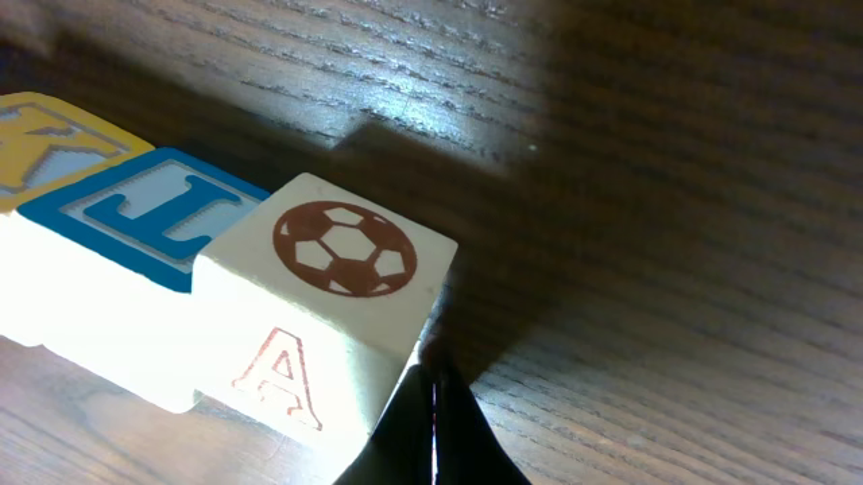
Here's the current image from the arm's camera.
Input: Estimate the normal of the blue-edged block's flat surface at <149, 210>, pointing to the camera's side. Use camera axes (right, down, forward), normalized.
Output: (0.30, -0.71, -0.64)
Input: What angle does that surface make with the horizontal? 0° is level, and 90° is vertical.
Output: 84 degrees.
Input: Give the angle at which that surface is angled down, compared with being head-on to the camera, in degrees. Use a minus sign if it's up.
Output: -49
